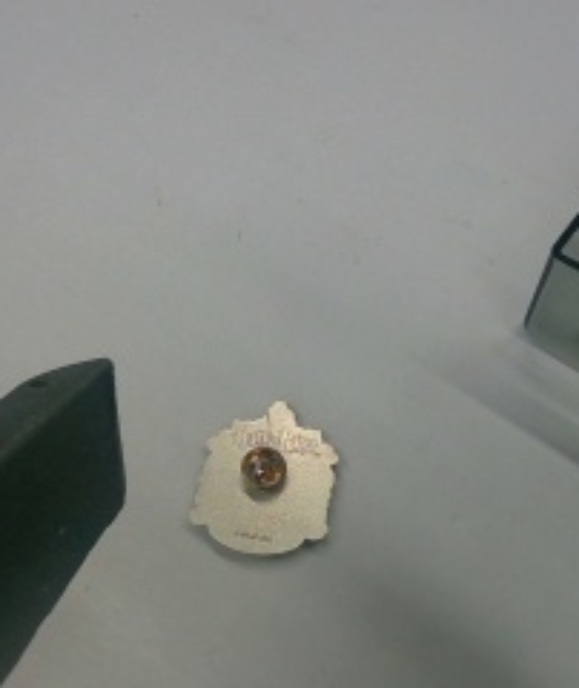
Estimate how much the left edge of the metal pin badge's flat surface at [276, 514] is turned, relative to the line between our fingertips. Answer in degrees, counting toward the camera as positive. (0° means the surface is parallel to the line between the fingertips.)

-2

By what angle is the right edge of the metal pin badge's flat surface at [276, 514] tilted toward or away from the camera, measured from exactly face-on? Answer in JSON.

{"direction": "toward", "degrees": 8}

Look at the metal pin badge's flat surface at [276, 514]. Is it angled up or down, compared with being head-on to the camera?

up

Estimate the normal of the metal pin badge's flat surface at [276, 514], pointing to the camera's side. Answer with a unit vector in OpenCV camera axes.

(-0.11, -0.53, -0.84)

